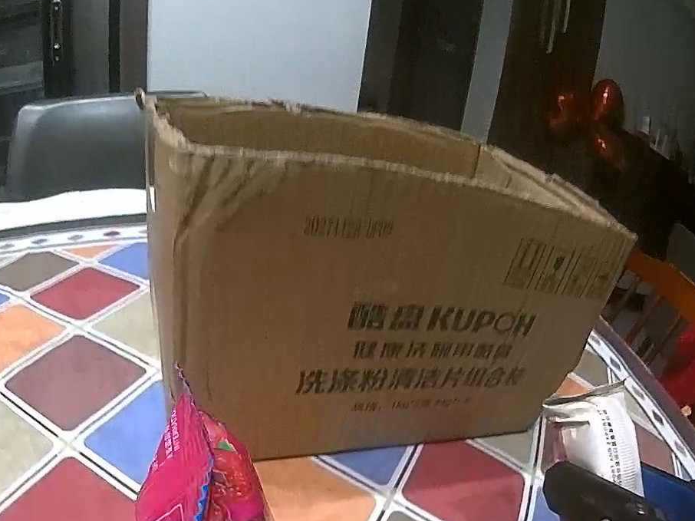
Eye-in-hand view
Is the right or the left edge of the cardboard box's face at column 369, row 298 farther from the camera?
The right edge
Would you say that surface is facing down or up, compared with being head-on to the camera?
Down
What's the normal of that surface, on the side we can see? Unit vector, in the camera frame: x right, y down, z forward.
(0.36, 0.47, -0.80)
